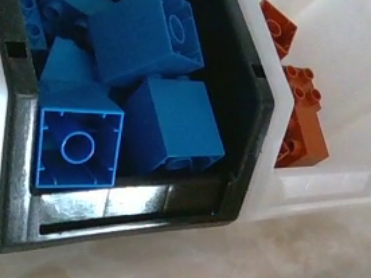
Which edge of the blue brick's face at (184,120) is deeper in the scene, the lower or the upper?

upper

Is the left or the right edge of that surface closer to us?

left

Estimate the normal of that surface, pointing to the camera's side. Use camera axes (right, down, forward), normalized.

x=0.51, y=-0.42, z=-0.75

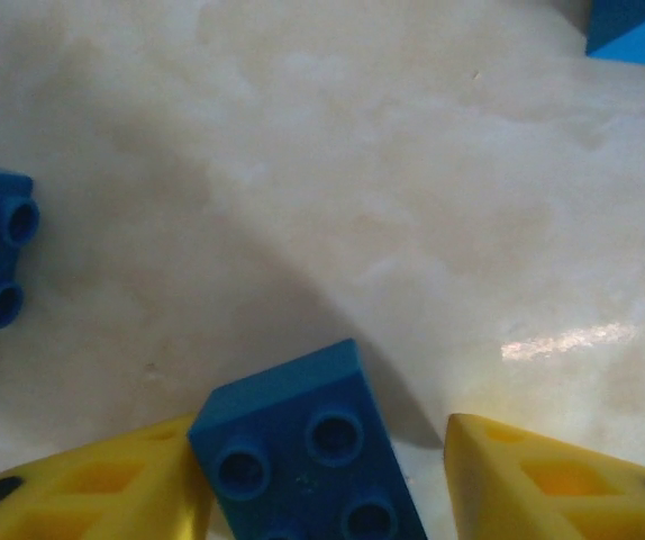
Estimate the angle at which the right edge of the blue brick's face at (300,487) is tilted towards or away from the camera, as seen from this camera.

3 deg towards

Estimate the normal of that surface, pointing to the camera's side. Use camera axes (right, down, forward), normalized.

x=0.00, y=0.10, z=-0.99

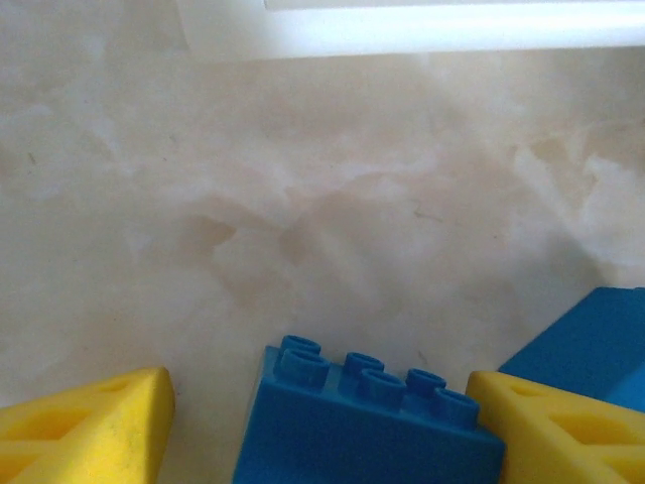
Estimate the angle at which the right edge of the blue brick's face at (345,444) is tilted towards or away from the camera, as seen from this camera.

7 deg away

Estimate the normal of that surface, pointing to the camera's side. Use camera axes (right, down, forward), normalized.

x=0.06, y=-0.06, z=-1.00

